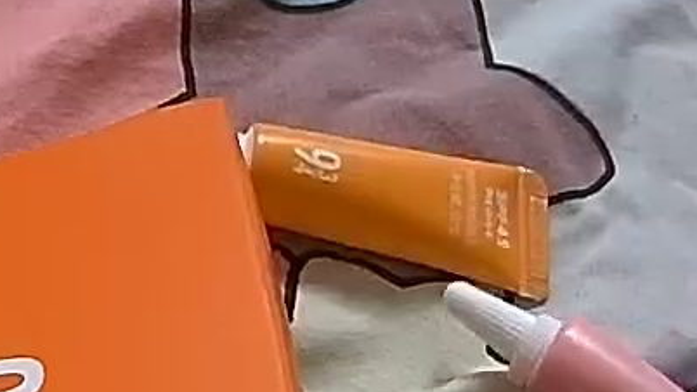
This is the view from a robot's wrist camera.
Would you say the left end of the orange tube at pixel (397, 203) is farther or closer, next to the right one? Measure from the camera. closer
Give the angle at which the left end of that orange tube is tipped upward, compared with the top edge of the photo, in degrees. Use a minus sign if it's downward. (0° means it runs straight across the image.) 13
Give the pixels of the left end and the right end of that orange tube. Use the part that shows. (233, 168) and (560, 241)
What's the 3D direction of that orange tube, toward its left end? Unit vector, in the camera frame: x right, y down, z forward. (-0.93, -0.19, -0.31)
